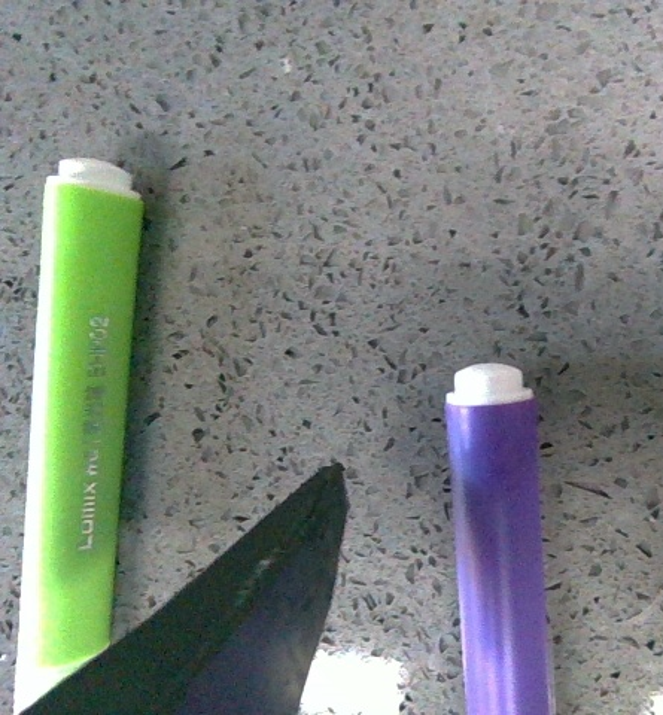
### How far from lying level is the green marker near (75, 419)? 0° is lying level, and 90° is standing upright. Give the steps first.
Ends: lower (55, 702); upper (93, 159)
Axis, upper to lower (right, down, forward): [-0.09, 0.99, 0.06]
Up: [-0.39, 0.00, -0.92]
Result: 2 deg

